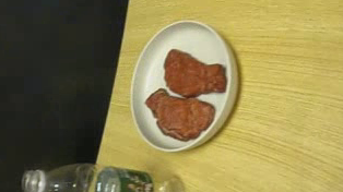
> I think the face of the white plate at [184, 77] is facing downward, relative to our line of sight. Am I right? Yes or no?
No
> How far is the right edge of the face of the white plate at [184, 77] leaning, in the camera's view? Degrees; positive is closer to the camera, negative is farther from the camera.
47
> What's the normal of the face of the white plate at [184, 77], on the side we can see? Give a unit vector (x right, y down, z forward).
[-0.74, -0.19, -0.65]
